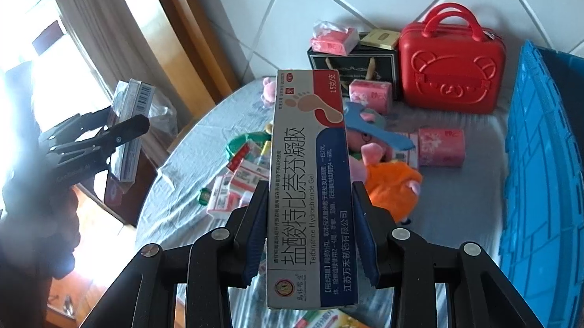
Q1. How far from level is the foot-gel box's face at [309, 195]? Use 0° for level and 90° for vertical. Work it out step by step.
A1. Normal (right, down, forward): [-0.03, -0.38, -0.92]
Up: [-0.32, -0.59, -0.74]
Result: 23°

